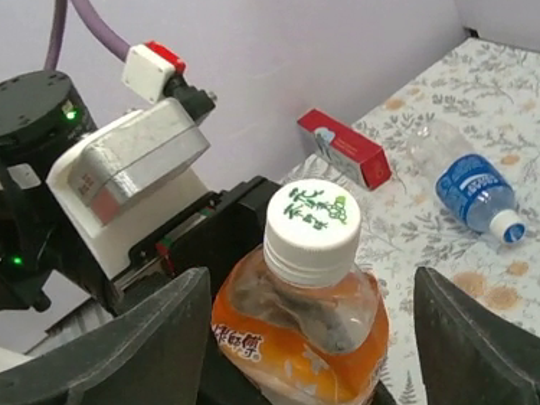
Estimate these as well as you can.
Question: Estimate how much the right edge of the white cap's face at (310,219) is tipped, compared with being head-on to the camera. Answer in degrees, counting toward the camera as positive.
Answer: 0

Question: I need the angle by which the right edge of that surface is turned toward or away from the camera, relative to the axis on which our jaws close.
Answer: Away from the camera by 1°.

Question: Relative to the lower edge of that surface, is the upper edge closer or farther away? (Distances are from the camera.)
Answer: Farther away.

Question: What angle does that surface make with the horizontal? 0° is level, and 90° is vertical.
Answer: 25°.

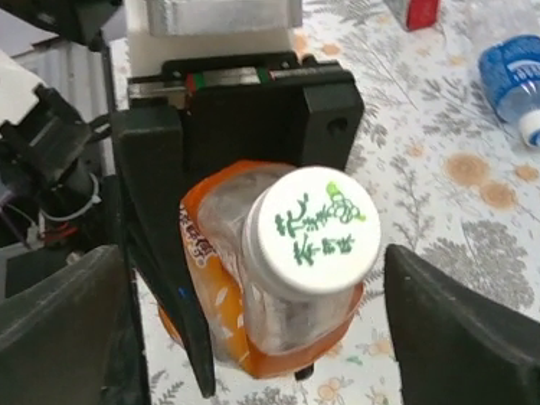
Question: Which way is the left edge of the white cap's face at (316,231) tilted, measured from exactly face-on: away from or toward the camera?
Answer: Toward the camera.

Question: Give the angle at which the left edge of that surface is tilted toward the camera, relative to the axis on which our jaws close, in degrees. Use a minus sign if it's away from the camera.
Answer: 8

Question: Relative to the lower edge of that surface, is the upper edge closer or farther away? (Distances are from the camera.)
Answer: Farther away.

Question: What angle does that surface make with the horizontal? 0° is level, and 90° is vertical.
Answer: 28°.

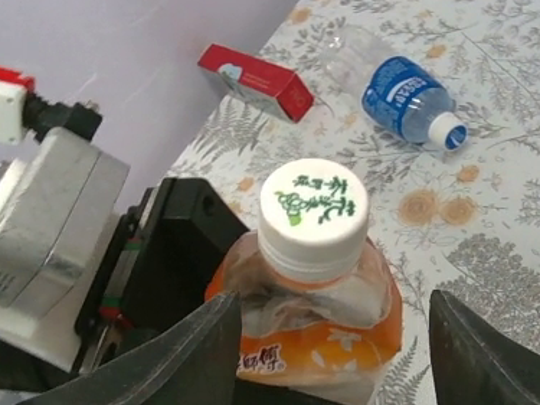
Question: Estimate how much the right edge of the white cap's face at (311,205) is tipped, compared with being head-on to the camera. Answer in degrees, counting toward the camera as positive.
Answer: 0

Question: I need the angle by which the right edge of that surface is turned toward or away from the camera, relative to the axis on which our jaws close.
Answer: Away from the camera by 3°.

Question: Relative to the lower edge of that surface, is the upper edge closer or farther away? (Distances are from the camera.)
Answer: Farther away.

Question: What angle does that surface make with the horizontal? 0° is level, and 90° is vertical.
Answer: 31°.

